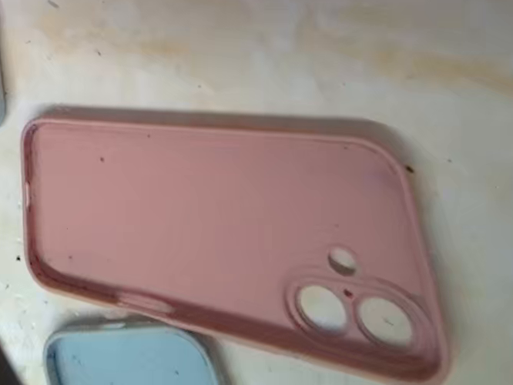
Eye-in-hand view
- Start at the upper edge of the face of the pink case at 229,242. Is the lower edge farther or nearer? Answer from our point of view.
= Farther
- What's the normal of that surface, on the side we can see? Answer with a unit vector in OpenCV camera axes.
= (-0.06, 0.11, -0.99)
